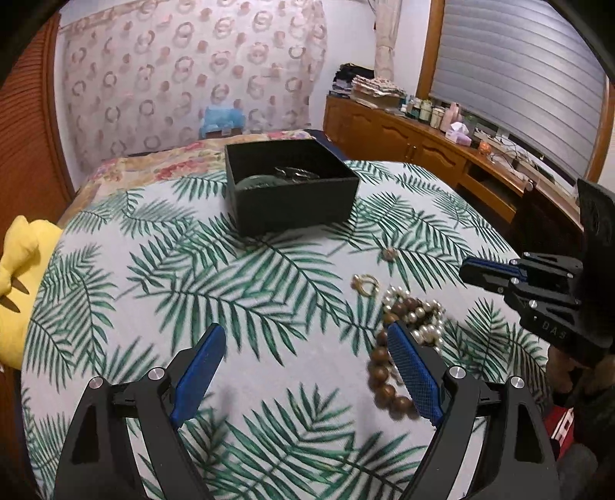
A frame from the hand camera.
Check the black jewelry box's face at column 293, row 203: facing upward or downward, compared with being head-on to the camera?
Downward
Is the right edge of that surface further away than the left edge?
Yes
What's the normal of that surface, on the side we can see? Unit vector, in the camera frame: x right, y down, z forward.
[0.36, 0.70, -0.62]
